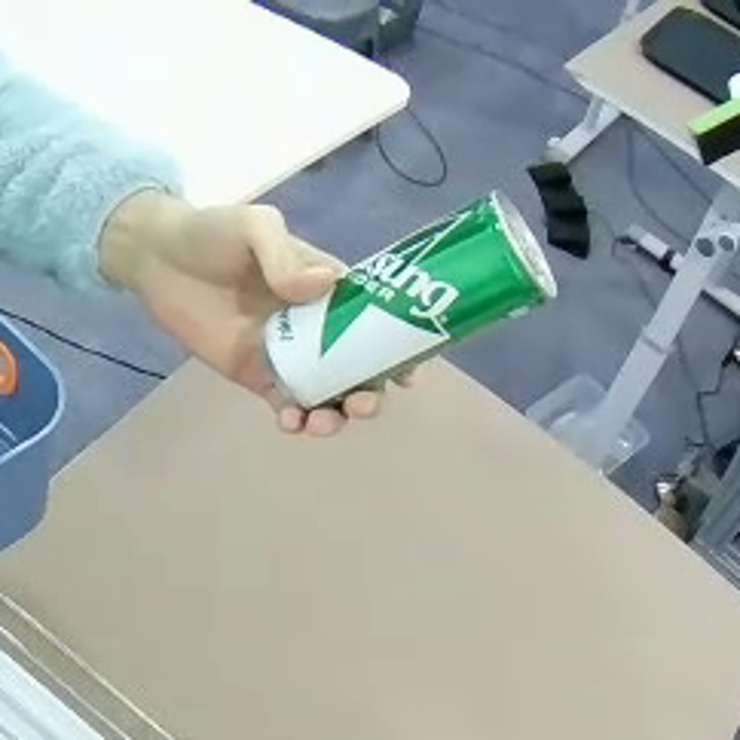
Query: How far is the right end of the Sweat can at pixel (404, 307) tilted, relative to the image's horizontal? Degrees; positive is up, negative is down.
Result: 27
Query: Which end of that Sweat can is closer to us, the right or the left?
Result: the right end
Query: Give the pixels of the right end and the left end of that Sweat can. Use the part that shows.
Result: (534, 241) and (275, 376)
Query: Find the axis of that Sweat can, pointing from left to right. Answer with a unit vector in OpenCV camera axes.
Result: (0.85, -0.44, -0.30)
